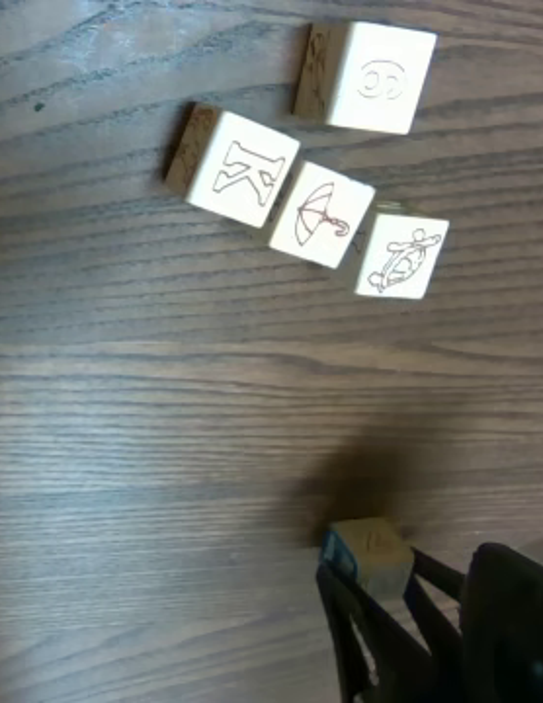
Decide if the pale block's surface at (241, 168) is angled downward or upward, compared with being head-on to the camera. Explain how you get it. Normal (right, down, forward): x=0.40, y=0.42, z=-0.81
Result: downward
